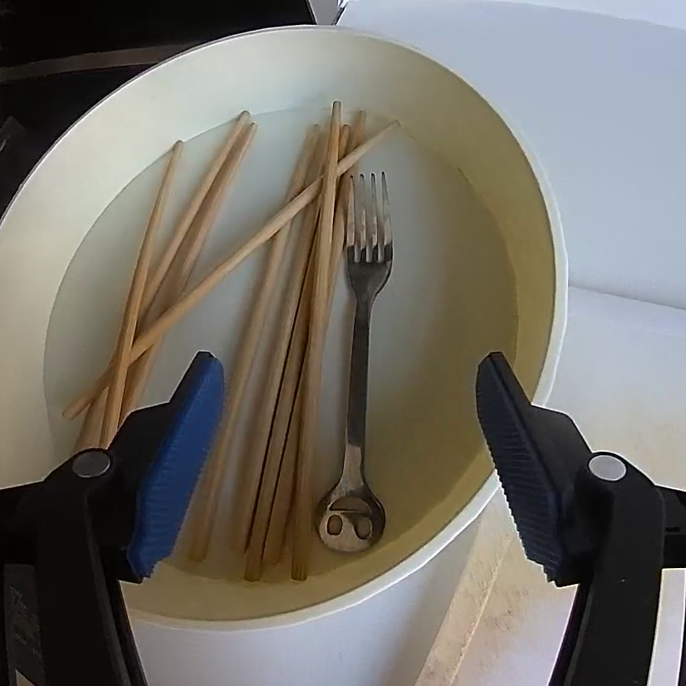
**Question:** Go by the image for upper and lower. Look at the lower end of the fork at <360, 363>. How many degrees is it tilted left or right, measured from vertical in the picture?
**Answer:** Left by 4°.

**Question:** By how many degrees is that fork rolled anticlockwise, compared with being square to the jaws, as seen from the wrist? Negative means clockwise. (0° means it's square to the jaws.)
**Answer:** -6

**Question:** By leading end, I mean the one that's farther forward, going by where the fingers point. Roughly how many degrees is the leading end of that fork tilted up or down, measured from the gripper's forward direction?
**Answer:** Up by 47°.

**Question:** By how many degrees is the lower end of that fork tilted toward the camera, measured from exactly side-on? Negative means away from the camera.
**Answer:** 18

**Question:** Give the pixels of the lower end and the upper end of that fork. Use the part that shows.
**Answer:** <346, 552> and <373, 173>

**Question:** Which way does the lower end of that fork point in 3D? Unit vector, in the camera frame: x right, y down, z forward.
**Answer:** (-0.08, 0.95, -0.30)

